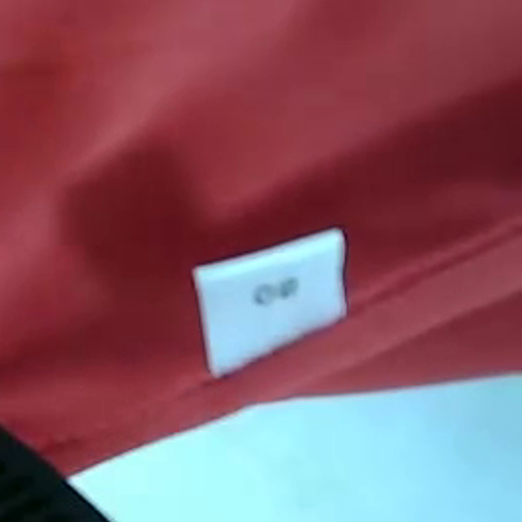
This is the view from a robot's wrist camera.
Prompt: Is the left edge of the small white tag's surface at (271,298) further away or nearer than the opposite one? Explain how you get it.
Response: Normal (right, down, forward): (0.37, 0.32, -0.87)
Result: Nearer

